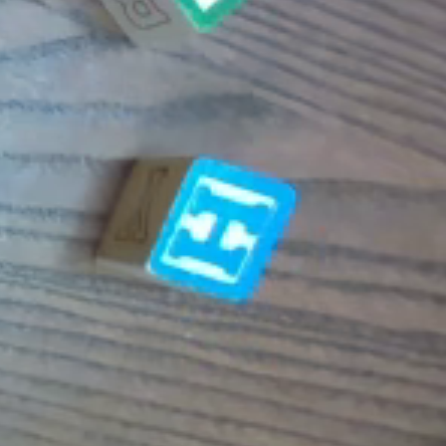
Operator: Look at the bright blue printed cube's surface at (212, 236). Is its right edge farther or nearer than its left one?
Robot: Farther
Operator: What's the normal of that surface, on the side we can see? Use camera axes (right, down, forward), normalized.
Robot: (0.48, 0.10, -0.87)
